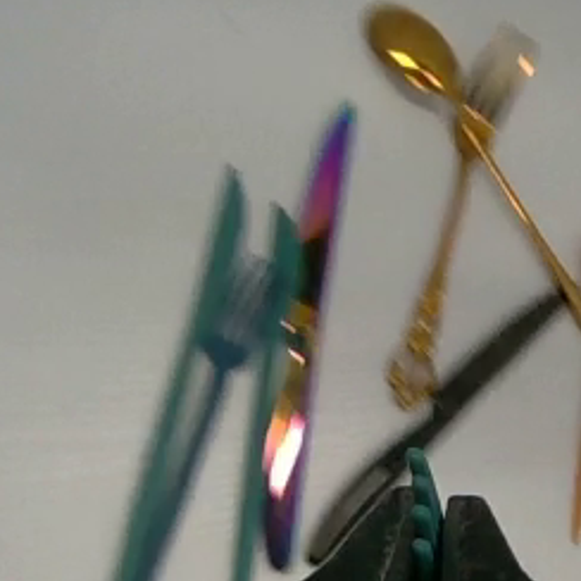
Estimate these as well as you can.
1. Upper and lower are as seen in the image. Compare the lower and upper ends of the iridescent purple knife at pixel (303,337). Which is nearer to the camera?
lower
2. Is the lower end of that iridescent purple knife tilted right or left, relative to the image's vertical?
left
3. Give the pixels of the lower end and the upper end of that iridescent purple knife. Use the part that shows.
(269,568) and (339,102)
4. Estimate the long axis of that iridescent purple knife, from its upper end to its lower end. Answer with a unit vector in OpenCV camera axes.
(-0.15, 0.94, -0.30)
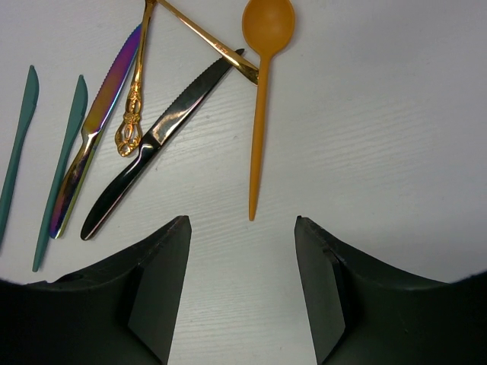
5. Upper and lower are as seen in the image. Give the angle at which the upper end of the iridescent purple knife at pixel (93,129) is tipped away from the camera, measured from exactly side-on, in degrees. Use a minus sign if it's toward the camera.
-8
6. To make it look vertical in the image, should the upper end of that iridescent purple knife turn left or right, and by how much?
turn it 23° left
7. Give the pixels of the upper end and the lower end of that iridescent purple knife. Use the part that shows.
(138,23) and (49,237)
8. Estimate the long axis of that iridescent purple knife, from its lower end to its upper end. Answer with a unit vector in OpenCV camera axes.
(0.43, -0.90, -0.09)
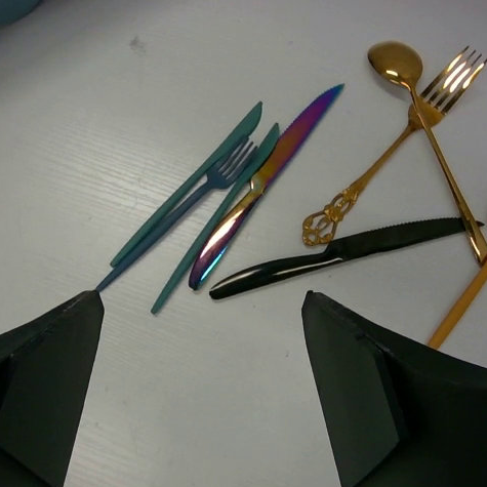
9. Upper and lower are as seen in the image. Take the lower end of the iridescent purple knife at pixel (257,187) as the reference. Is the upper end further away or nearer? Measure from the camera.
further away
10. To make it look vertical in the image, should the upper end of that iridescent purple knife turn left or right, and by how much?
turn it 36° left
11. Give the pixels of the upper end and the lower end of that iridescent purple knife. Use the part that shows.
(336,80) and (187,284)
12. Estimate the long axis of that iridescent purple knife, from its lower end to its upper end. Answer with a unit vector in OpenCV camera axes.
(0.57, -0.80, 0.20)
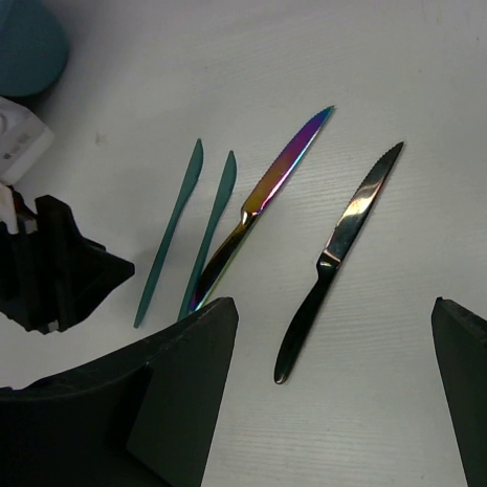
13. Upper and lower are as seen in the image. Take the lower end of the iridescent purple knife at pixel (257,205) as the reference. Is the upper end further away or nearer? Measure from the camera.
nearer
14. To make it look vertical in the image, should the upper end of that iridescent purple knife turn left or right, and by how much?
turn it 34° left
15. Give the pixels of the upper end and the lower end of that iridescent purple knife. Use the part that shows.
(326,102) and (187,309)
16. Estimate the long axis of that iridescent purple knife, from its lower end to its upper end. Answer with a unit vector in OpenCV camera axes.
(0.53, -0.81, -0.26)
